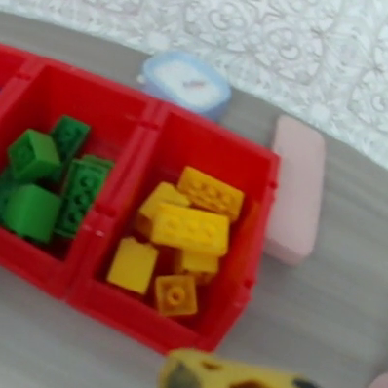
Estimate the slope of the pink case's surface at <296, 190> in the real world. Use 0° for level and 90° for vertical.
2 deg
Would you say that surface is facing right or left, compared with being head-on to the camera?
right
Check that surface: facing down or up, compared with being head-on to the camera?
up
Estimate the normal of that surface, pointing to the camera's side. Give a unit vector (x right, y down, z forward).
(0.25, -0.51, -0.82)
